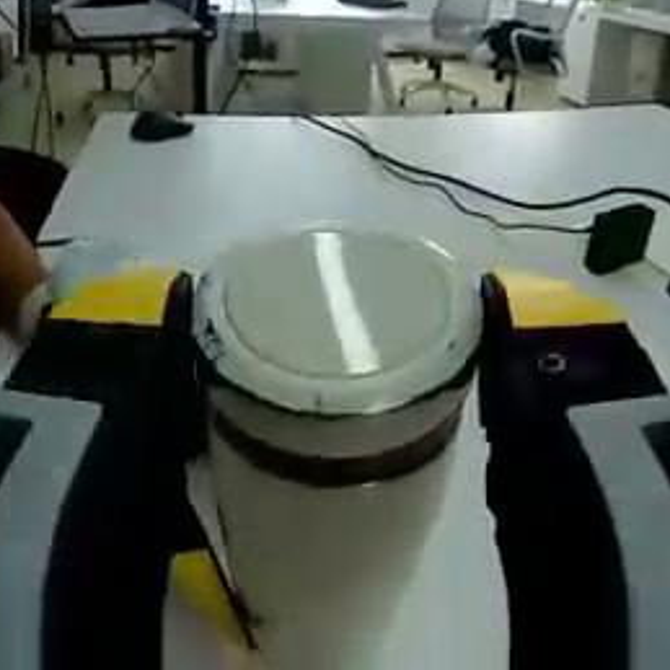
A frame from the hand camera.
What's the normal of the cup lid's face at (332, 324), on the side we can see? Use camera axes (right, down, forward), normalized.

x=0.05, y=-0.60, z=-0.80

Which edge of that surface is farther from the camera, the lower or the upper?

The upper edge

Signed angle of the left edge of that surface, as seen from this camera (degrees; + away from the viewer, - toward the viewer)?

-3

